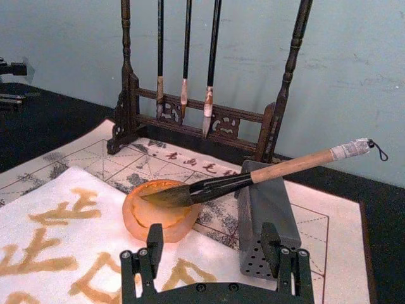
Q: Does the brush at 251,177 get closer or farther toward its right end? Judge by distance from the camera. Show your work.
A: Ends: right 374,143; left 144,207
Axis, left to right (right, down, forward): [0.89, -0.30, -0.35]
Result: closer
